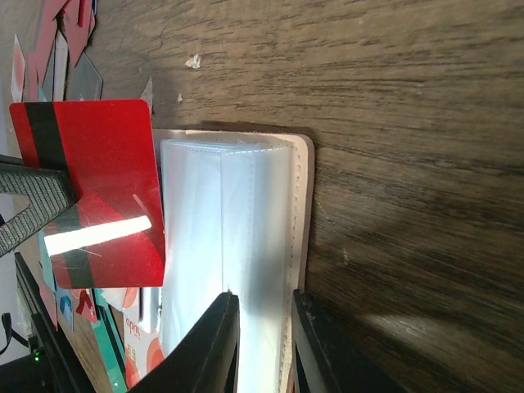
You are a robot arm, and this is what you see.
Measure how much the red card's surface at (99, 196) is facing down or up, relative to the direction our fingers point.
7 deg up
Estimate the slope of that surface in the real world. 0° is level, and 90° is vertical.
47 deg
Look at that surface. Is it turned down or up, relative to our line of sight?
Down
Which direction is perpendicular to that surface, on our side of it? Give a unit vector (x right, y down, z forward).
(0.02, 0.30, -0.95)
